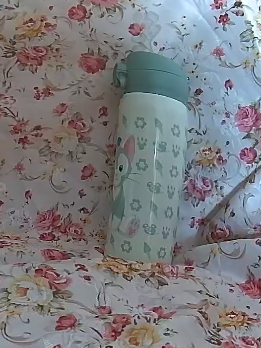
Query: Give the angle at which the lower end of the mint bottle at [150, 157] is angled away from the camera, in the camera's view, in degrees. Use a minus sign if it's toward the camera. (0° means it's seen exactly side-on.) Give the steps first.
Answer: Ends: lower [138, 262]; upper [152, 52]
Axis, upper to lower (right, down, forward): x=-0.13, y=0.99, z=-0.05
Result: -6
